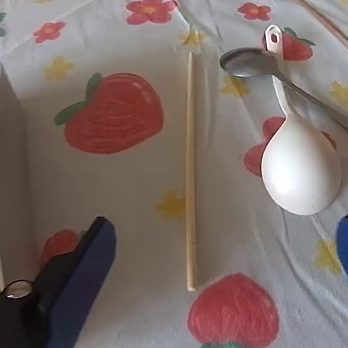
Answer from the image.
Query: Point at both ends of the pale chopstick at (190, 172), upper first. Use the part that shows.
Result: (191, 52) and (192, 291)
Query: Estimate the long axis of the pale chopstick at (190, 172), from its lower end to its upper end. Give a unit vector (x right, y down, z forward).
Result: [0.03, -0.87, 0.50]
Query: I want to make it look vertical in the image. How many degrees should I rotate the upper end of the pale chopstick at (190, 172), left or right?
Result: 0°
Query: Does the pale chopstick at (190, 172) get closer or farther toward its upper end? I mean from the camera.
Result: farther
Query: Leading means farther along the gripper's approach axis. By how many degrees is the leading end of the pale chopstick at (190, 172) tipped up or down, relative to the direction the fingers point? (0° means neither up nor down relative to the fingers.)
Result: 37° up
